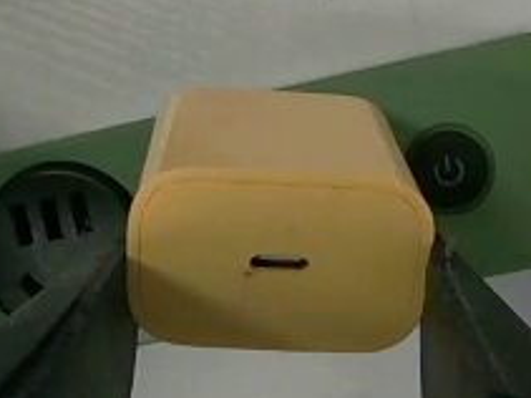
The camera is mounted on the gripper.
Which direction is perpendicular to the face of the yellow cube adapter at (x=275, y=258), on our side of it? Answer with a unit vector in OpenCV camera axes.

[-0.01, 0.39, -0.92]

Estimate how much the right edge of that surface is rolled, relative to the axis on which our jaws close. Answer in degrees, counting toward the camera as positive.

-3

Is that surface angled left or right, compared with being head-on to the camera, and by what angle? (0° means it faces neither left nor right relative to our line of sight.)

0 degrees

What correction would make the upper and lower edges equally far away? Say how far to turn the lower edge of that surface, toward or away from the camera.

turn it 26 degrees toward the camera

